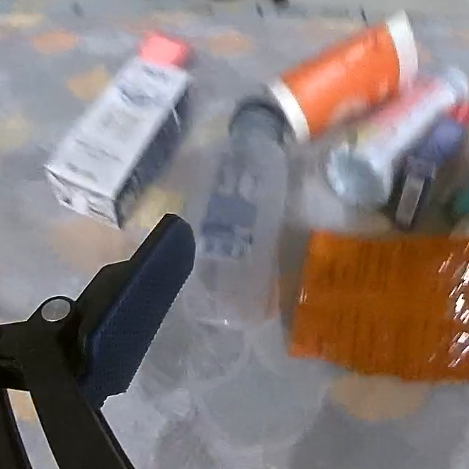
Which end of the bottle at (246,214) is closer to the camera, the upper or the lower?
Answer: Lower
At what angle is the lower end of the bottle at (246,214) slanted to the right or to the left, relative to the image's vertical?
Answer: Left by 8 deg
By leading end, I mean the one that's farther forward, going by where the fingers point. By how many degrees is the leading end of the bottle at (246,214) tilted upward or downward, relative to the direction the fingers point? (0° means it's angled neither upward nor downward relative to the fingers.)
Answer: Up by 20 deg
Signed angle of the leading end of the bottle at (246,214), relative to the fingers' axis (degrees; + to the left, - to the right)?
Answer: 5
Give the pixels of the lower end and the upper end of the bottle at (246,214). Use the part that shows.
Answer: (233,326) and (263,102)
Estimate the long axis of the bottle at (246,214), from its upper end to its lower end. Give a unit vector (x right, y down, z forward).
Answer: x=-0.13, y=0.80, z=-0.58
